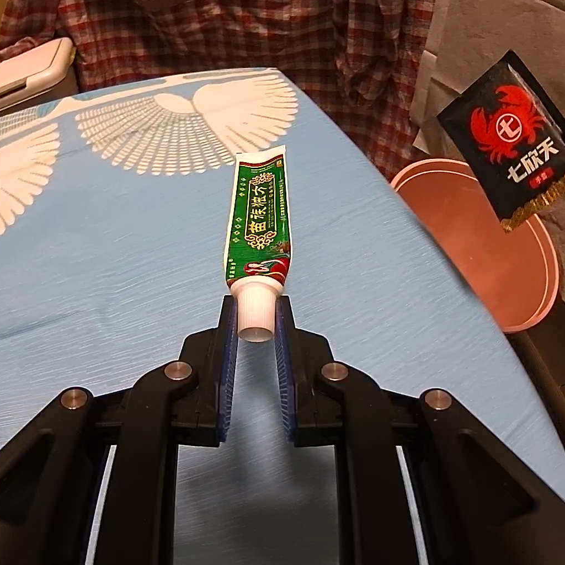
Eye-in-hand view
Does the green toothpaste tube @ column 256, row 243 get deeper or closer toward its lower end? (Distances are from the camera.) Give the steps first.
Ends: lower column 252, row 341; upper column 260, row 144
Axis, upper to lower (right, down, forward): x=0.02, y=0.83, z=-0.56
Result: closer
